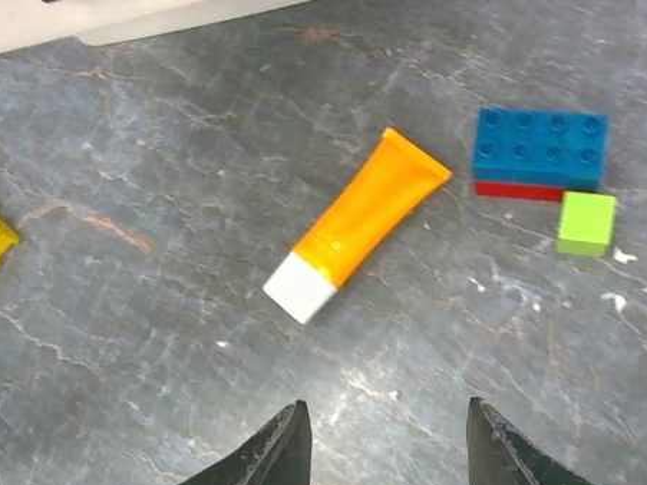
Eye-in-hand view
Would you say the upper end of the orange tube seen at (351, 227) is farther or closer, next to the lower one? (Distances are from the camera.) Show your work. Ends: upper (422, 144); lower (283, 307)
Axis, lower to upper (right, down, forward): [0.65, -0.75, 0.12]
Result: Farther.
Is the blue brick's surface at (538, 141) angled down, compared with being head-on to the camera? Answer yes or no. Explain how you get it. Normal (right, down, forward): [-0.30, -0.28, -0.91]
Result: No.
